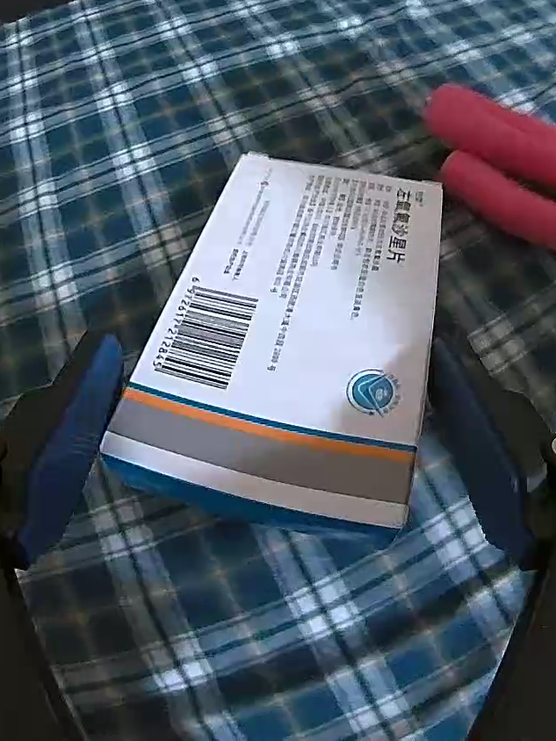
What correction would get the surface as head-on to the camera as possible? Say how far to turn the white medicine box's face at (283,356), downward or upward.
turn it down by 30 degrees
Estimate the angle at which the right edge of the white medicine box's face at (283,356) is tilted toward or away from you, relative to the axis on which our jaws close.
toward by 2 degrees
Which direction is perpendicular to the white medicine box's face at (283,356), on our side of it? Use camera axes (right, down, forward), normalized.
(-0.01, -0.47, -0.88)
